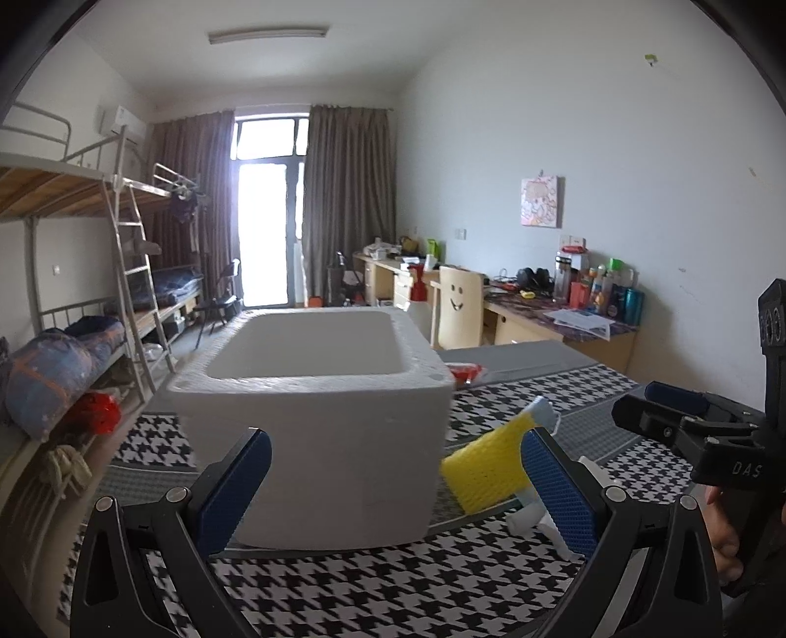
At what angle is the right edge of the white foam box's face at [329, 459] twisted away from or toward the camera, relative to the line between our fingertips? 9 degrees away from the camera
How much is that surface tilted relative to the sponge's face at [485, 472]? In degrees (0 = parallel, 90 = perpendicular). 63 degrees
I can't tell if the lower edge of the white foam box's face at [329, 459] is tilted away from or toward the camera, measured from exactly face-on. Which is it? Away from the camera
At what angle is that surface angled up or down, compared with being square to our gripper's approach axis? 5 degrees down
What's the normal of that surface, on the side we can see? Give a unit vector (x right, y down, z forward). x=0.16, y=0.28, z=-0.95
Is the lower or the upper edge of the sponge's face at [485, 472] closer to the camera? The lower edge
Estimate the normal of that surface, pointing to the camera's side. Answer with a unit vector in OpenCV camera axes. x=-0.09, y=-0.70, z=-0.71
